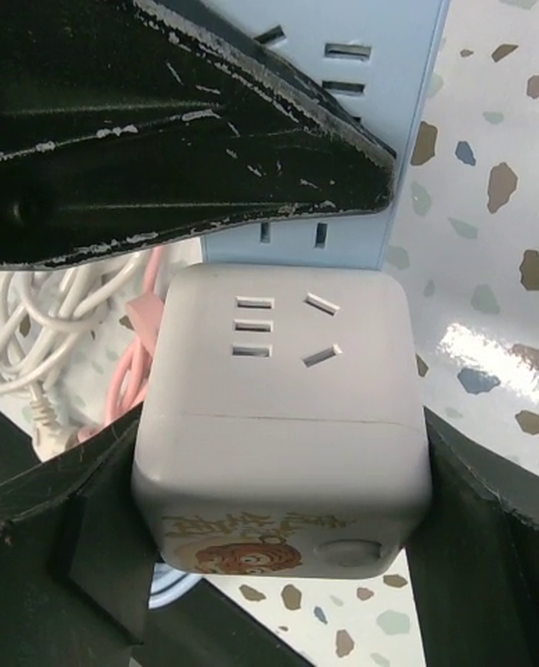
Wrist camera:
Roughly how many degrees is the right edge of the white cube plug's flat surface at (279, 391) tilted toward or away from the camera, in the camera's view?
away by 1°
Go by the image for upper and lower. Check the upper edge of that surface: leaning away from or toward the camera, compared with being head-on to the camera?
away
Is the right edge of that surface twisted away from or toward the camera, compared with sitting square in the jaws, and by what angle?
away by 2°
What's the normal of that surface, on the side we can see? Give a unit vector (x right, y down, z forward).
x=0.00, y=-0.60, z=-0.80
